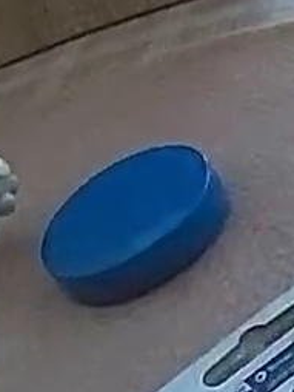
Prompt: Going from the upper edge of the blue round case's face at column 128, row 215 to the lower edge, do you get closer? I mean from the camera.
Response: yep

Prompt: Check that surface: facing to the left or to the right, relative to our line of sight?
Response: to the left

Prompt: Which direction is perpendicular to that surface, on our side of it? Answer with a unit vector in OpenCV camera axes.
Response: [-0.48, -0.70, -0.53]

